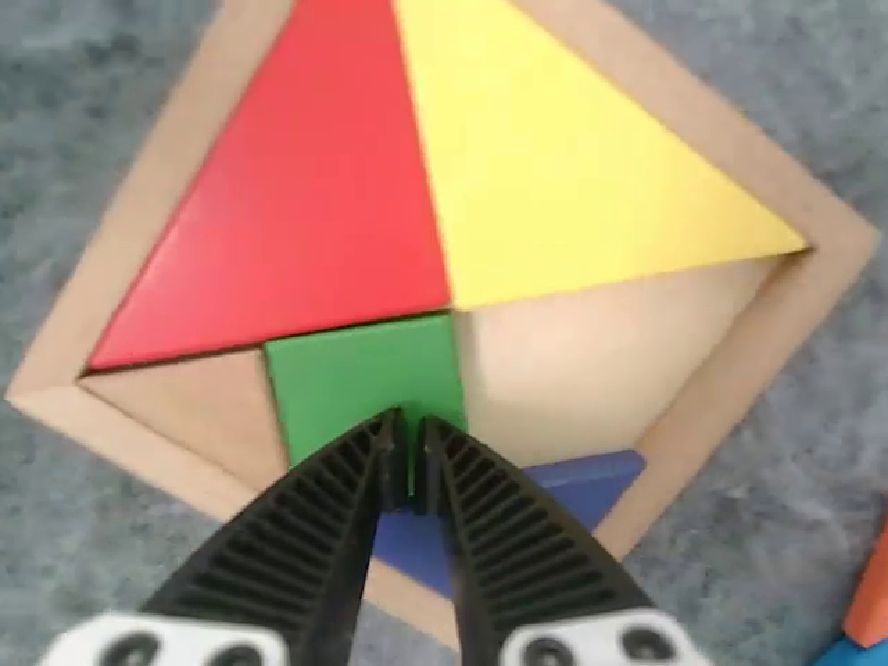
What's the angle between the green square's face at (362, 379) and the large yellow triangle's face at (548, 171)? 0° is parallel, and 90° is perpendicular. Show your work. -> Normal (right, down, forward): x=0.07, y=0.24, z=-0.97
Other normal: x=0.07, y=0.22, z=-0.97
Result: 1°
